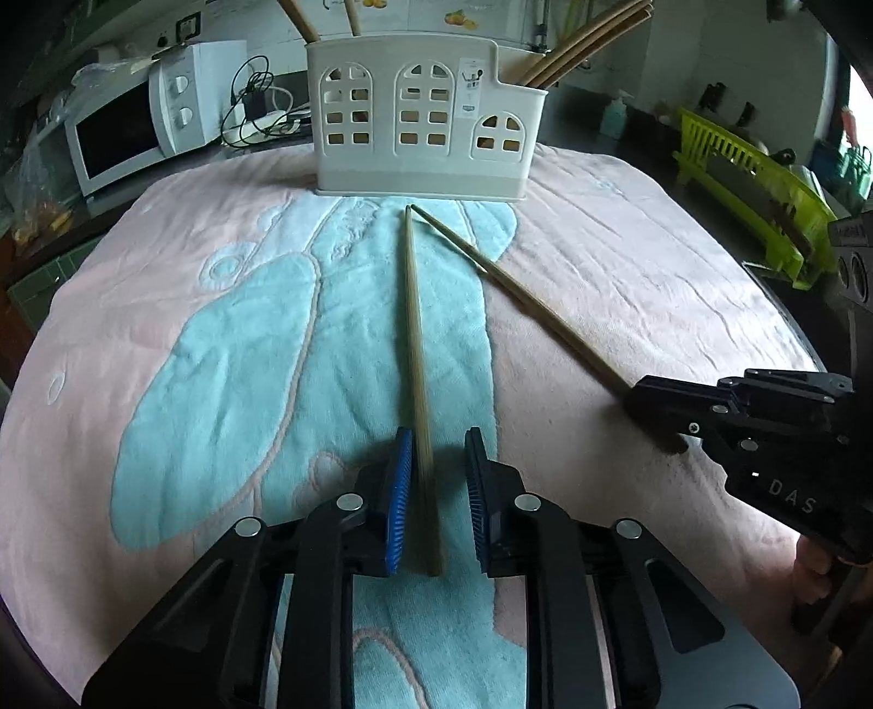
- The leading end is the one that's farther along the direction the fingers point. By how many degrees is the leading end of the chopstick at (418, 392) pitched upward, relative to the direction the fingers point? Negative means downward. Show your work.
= Ends: upper (407, 205); lower (435, 576)
Axis, lower to upper (right, down, forward): [-0.09, -0.79, 0.60]
Fingers: [0.00, -0.27, 0.96]
Result: 37
